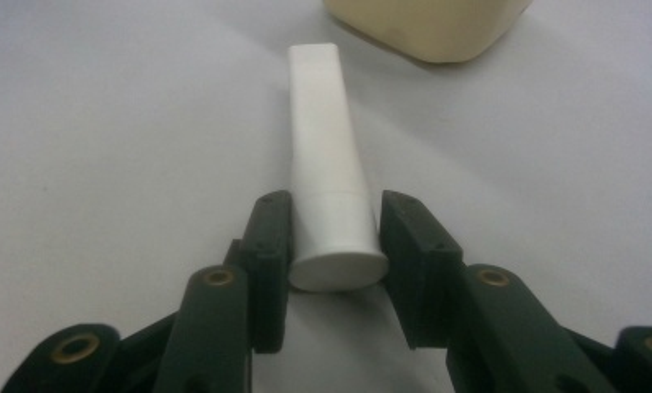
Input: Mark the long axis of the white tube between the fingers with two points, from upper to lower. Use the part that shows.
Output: (310, 43) and (343, 290)
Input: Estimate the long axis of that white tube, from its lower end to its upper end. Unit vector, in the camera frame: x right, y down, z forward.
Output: (-0.10, -0.83, 0.55)
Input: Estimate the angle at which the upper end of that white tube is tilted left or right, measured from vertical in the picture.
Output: Left by 8°
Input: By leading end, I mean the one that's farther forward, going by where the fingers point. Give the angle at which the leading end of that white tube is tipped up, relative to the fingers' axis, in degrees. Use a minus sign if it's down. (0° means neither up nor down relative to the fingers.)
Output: 38
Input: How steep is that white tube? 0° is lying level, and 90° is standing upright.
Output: 2°
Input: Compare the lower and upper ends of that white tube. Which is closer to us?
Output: Lower
